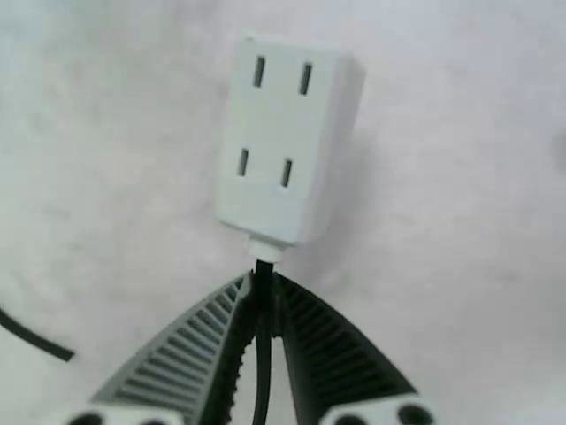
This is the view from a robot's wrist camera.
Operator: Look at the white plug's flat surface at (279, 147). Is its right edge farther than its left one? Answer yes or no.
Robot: No.
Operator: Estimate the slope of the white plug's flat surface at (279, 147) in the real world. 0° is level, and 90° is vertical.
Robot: 13°.
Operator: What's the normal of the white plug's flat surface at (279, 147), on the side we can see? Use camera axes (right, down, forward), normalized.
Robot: [-0.30, 0.24, -0.92]
